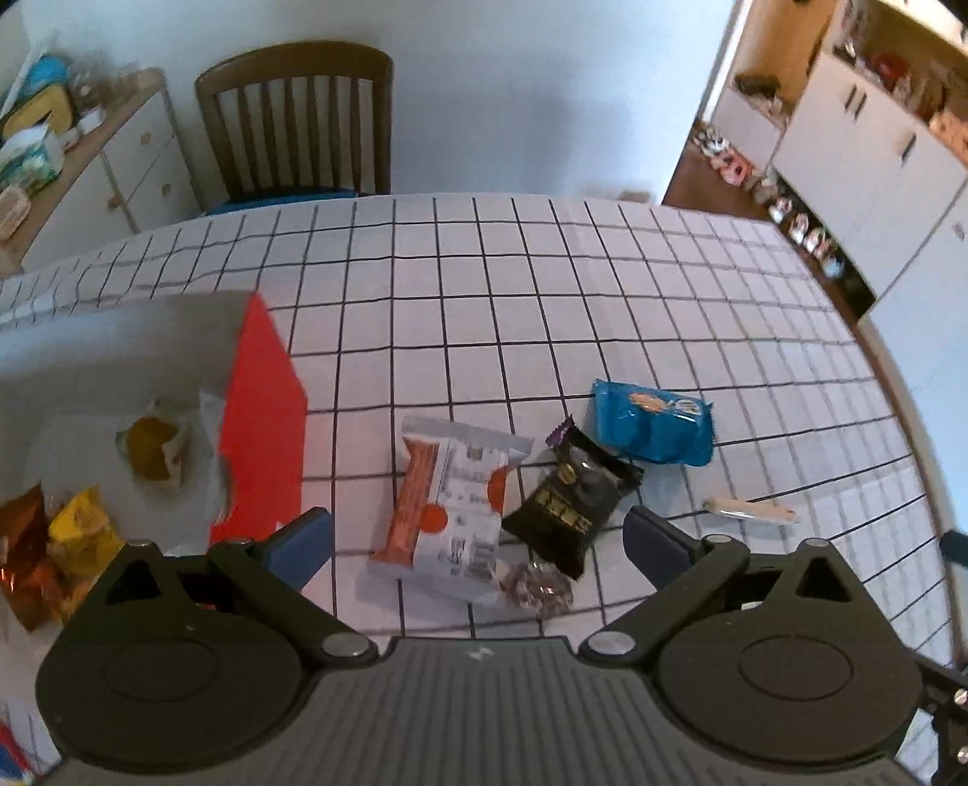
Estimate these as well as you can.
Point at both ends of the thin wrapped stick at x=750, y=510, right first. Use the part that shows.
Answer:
x=798, y=517 and x=701, y=503
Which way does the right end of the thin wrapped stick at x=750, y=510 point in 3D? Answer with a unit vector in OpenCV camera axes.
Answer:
x=0.98, y=0.21, z=0.00
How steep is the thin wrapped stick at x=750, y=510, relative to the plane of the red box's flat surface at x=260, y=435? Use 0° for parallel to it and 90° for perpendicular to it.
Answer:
73 degrees
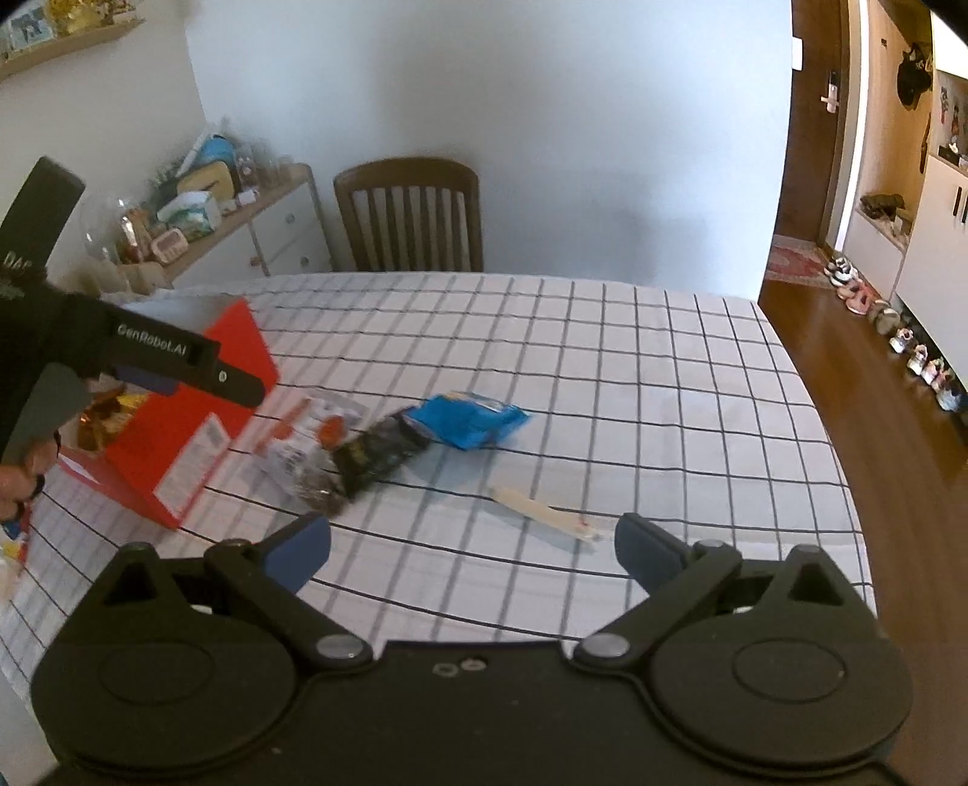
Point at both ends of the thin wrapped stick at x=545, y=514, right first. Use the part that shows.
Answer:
x=601, y=538 and x=490, y=490
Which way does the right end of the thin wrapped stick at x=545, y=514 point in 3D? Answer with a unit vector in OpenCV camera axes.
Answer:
x=0.85, y=0.30, z=-0.44
